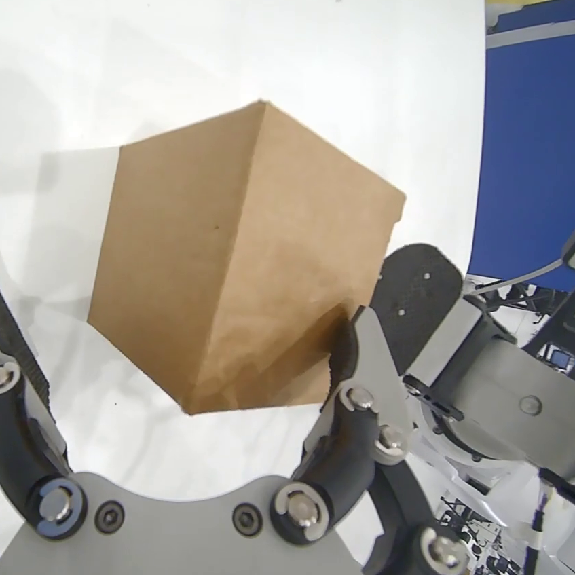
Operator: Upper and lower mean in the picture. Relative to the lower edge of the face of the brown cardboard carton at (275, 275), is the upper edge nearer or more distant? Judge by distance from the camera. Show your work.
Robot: Normal (right, down, forward): (0.72, 0.25, -0.64)
Result: Nearer
